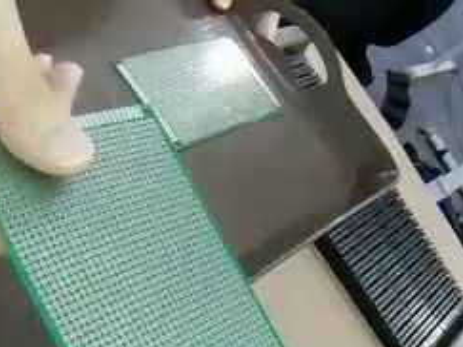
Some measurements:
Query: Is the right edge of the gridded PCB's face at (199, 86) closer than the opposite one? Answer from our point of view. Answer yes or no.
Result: No
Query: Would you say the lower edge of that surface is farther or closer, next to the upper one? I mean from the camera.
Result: Closer
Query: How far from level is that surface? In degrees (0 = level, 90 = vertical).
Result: 6 deg
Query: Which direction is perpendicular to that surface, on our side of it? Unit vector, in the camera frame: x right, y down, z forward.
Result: [0.51, -0.59, -0.63]
